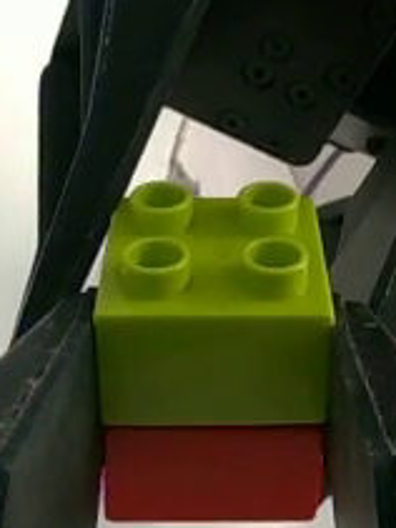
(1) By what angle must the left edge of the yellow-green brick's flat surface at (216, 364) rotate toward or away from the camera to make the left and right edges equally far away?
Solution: turn it 1 deg toward the camera
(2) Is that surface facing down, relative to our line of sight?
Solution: yep
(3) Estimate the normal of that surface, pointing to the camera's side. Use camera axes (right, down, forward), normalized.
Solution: (-0.03, 0.47, -0.88)
